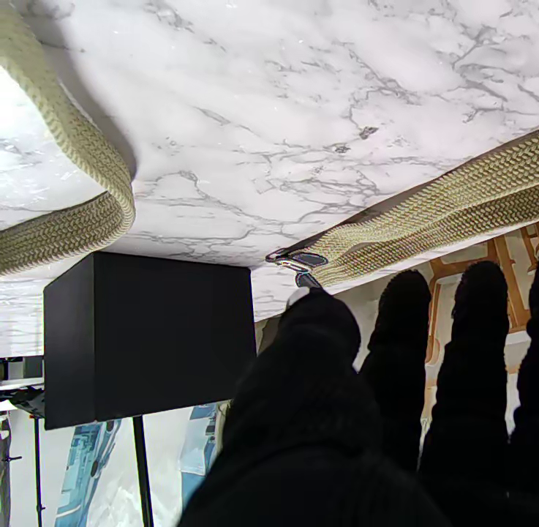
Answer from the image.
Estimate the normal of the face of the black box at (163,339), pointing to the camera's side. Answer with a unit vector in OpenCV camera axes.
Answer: [0.58, -0.24, -0.78]
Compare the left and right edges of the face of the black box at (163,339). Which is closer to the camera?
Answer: the left edge
